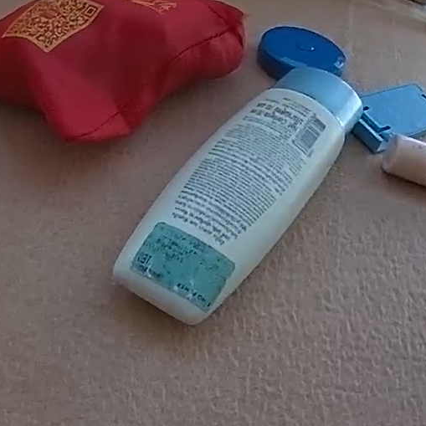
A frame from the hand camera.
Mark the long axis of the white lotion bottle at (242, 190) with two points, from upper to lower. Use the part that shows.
(340, 78) and (149, 307)
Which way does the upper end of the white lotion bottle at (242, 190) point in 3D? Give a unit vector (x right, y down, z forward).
[0.54, -0.66, 0.53]
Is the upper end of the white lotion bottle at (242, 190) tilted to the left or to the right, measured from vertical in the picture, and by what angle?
To the right by 40°
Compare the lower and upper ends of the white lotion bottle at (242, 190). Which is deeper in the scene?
The upper end
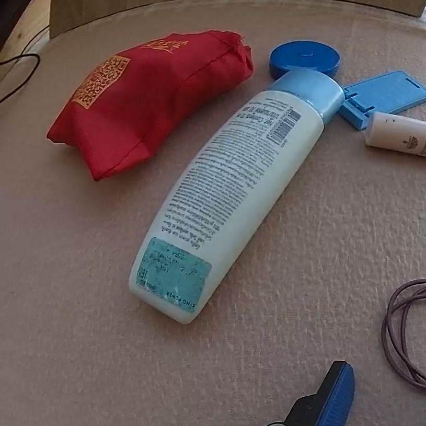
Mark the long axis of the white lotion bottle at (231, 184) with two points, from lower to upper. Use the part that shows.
(159, 311) and (327, 73)
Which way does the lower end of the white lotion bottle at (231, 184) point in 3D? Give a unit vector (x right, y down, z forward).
[-0.53, 0.79, -0.30]
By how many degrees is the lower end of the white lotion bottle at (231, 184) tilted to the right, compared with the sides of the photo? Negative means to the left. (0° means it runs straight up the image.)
-35
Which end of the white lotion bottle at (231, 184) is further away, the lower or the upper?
The upper end
